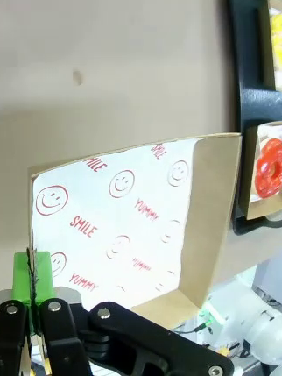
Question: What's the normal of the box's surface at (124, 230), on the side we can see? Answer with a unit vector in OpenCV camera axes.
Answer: [0.61, 0.34, -0.71]

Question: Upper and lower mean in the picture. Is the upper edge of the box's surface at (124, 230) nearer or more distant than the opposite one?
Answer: Nearer.

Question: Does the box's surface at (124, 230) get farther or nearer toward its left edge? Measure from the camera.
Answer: Nearer.

